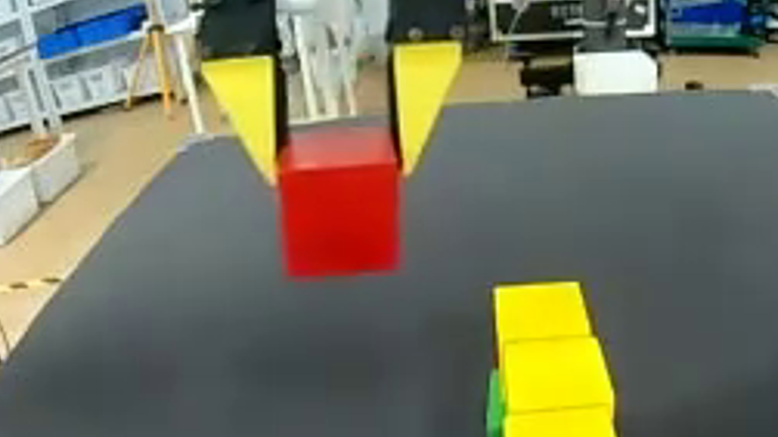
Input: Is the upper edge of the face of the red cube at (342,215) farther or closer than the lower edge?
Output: Closer
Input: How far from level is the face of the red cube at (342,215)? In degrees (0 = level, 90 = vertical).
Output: 82 degrees
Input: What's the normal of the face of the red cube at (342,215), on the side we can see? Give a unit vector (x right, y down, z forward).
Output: x=0.05, y=0.31, z=-0.95
